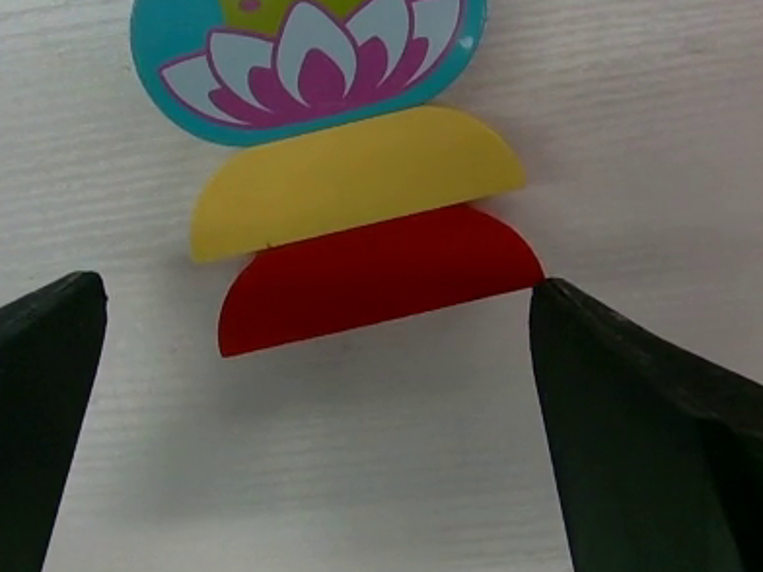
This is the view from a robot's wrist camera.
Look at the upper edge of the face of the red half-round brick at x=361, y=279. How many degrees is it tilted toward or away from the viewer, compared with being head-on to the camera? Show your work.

Normal (right, down, forward): [0.07, 0.28, -0.96]
Result: toward by 16°

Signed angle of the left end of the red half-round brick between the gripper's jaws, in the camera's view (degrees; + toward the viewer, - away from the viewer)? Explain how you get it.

Ends: left x=213, y=321; right x=532, y=234
Axis, right to left (right, down, forward): [-0.96, 0.26, 0.00]
Result: -1

